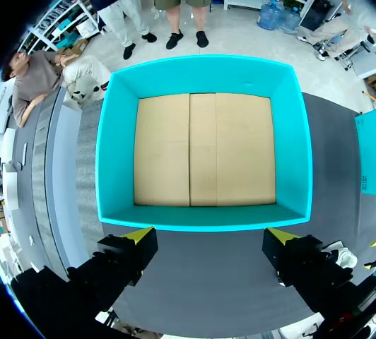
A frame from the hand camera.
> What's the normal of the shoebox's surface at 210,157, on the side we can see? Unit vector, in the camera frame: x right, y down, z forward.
(-0.14, -0.03, -0.99)
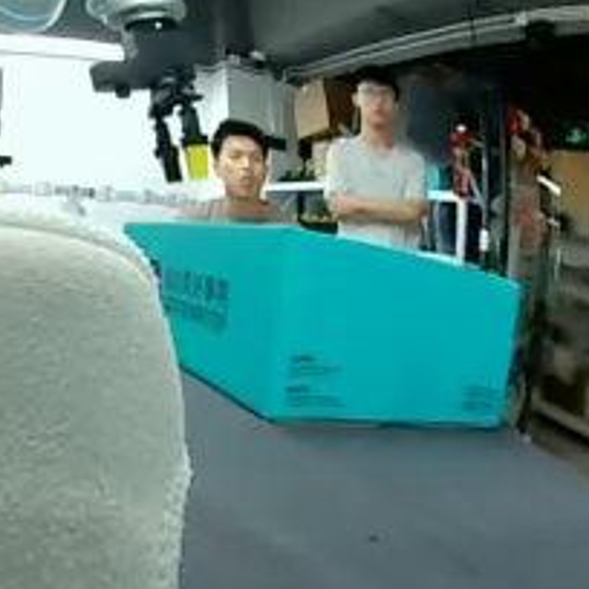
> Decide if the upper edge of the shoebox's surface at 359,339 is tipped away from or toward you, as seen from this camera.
toward
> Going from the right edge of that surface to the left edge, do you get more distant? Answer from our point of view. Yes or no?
no
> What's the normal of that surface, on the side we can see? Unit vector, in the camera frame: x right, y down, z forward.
(0.54, 0.14, -0.83)
